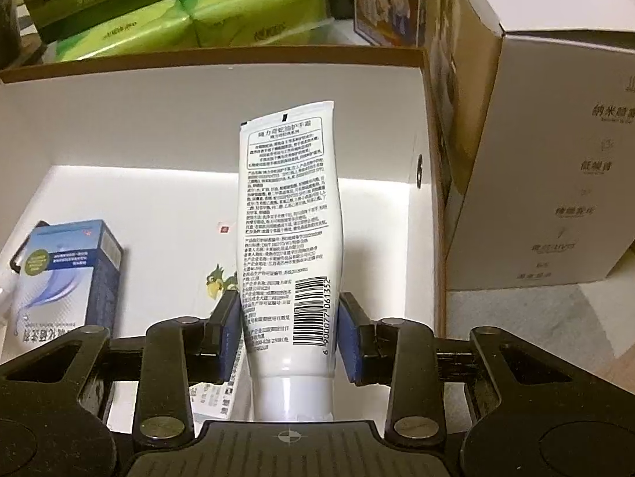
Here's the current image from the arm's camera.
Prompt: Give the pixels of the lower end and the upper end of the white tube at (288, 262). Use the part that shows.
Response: (294, 422) and (283, 102)

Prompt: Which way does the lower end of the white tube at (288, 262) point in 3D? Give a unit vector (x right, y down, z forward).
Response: [0.06, 0.90, -0.42]

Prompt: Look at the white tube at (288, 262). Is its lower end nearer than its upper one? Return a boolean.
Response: true

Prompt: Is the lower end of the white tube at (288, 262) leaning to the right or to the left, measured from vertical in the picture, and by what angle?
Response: to the right by 2°

